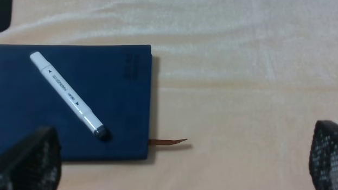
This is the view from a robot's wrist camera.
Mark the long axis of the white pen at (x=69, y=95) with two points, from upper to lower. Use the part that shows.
(x=32, y=52) and (x=104, y=137)

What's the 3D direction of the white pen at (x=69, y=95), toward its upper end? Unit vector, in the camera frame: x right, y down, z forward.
x=-0.67, y=-0.63, z=0.39

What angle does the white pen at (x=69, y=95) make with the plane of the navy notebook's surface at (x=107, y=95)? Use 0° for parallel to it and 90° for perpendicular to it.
1°

